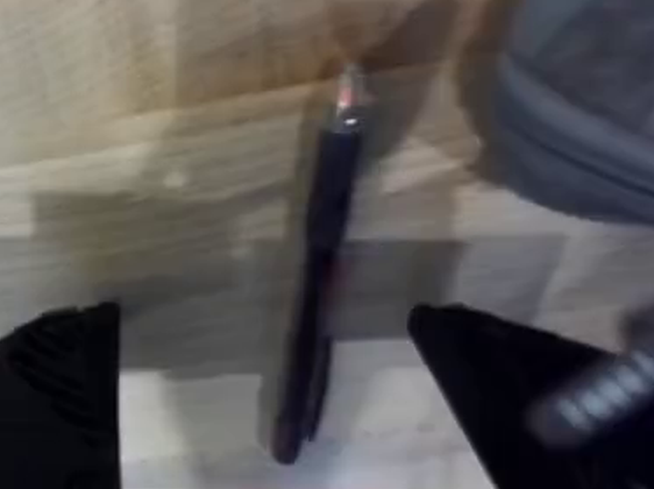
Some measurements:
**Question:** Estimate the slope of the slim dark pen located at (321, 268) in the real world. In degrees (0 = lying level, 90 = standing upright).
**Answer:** 1 degree

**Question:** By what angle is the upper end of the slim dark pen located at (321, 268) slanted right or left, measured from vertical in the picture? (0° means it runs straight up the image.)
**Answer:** 8 degrees right

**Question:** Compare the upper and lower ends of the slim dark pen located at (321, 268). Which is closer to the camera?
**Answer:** upper

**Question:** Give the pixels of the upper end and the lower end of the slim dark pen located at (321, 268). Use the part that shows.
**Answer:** (351, 65) and (293, 465)

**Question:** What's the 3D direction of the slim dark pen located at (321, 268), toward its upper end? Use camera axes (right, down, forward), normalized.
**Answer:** x=0.12, y=-0.86, z=-0.49

